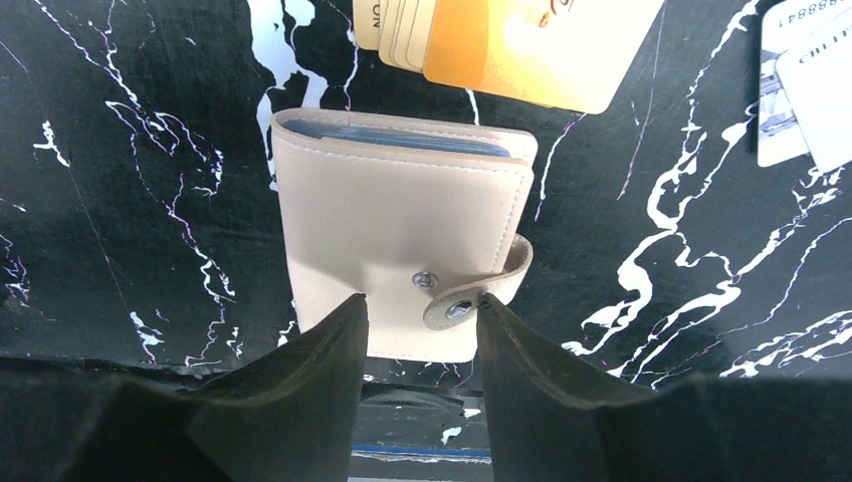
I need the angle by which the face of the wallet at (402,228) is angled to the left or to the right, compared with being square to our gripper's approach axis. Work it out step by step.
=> Normal (right, down, forward): (-0.08, 0.67, -0.74)
Fingers: (-0.01, -0.76, 0.65)
Result: 5° left
